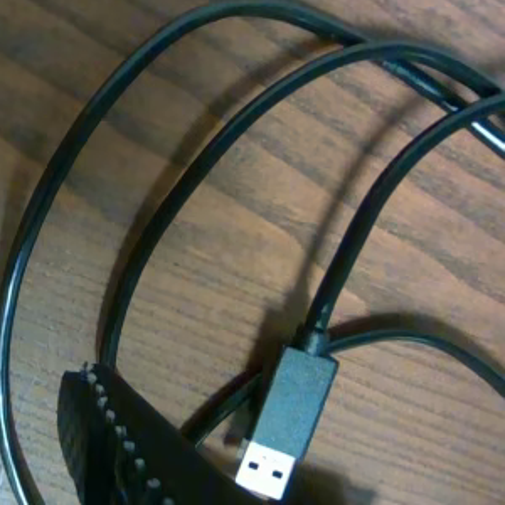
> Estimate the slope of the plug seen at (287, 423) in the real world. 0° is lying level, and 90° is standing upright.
1°
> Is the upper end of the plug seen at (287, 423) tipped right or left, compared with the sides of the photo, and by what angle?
right by 21°
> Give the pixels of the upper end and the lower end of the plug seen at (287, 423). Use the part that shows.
(314, 351) and (259, 497)
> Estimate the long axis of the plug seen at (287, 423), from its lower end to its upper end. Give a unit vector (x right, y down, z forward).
[0.31, -0.95, -0.06]
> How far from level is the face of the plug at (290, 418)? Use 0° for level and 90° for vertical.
7°
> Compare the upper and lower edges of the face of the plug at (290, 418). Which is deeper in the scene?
lower
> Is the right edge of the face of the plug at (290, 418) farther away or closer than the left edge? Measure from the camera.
farther away
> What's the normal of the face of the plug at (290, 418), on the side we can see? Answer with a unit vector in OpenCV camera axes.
[0.44, 0.19, -0.88]
